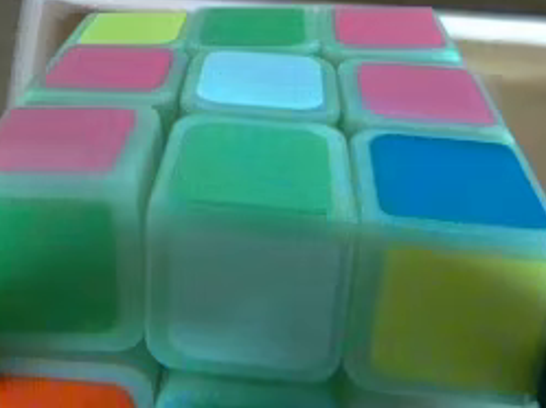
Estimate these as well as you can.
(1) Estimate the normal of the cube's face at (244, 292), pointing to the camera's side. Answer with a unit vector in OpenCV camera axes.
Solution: (-0.02, 0.51, -0.86)
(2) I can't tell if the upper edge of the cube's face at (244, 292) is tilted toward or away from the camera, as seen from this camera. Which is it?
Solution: toward the camera
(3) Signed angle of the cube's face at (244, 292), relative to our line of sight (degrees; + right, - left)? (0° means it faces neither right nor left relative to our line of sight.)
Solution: -4
